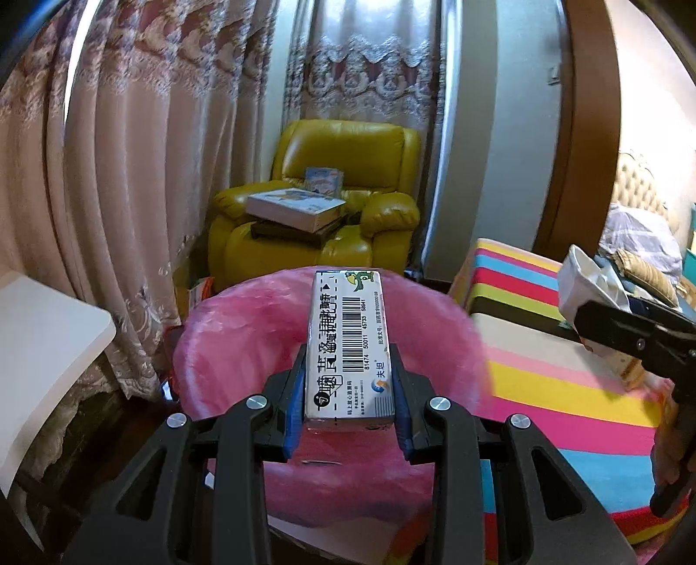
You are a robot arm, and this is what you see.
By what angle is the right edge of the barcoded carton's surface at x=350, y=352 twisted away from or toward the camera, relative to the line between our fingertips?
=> Away from the camera by 1°
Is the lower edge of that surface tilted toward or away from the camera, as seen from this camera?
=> Toward the camera
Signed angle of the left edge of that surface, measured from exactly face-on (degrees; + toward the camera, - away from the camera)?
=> 2
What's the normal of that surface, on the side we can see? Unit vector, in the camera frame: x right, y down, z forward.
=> [0.03, -0.67, -0.75]
